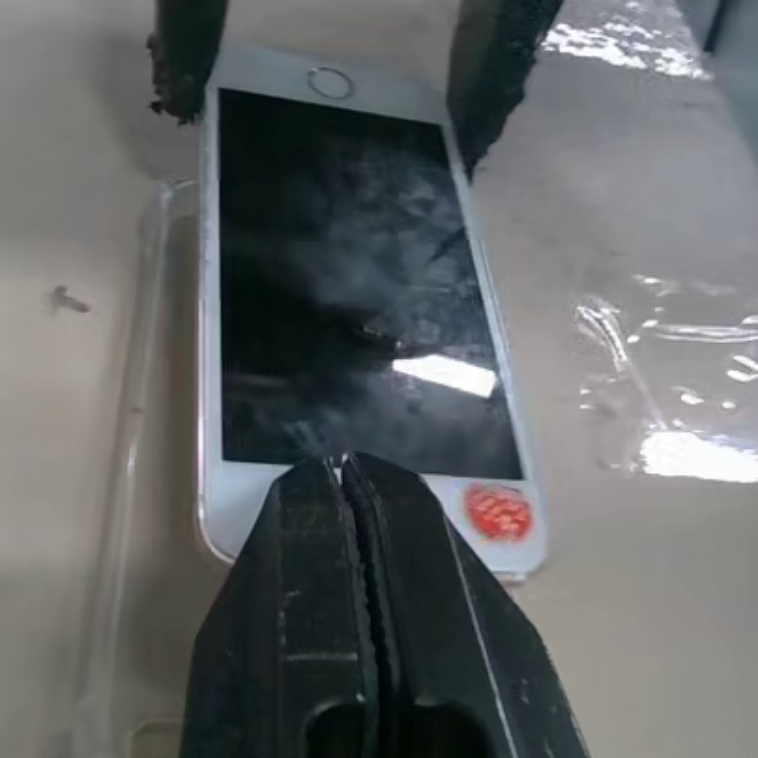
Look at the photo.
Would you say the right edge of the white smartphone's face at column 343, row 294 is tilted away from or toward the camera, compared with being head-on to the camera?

away

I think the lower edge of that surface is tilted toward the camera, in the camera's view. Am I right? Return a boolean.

true

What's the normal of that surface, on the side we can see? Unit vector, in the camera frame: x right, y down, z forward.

[0.32, -0.54, -0.78]

